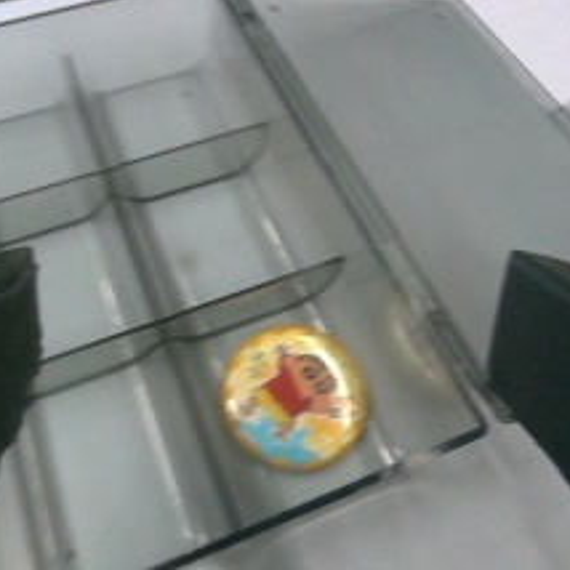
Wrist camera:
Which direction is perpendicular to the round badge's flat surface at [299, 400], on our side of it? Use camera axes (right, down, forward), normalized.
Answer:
x=0.09, y=-0.40, z=-0.91
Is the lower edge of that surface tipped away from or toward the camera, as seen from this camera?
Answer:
Toward.
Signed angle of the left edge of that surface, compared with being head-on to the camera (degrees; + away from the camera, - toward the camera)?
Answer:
-7
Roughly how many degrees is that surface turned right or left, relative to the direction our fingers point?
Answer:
Left by 3°.
